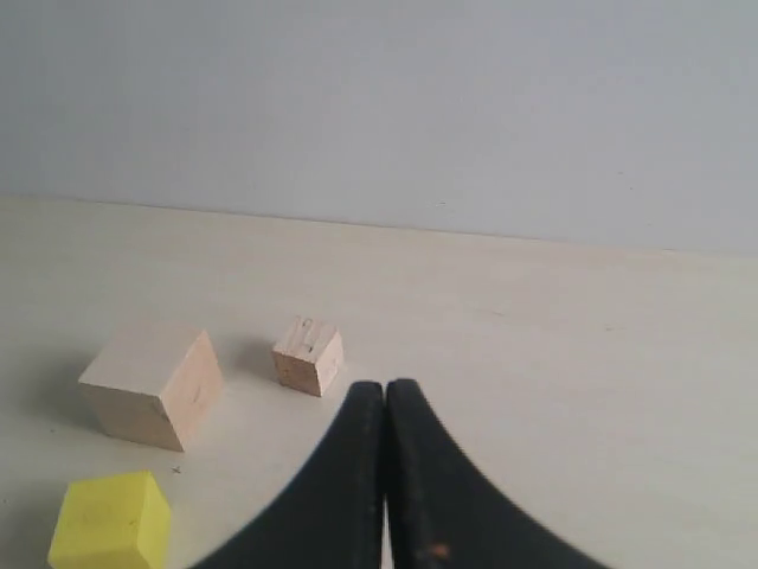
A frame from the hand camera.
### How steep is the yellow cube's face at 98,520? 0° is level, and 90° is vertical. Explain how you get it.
Normal (right, down, forward): (-0.02, -0.74, -0.67)
Up: (-0.07, -0.75, -0.66)
Result: 3 degrees

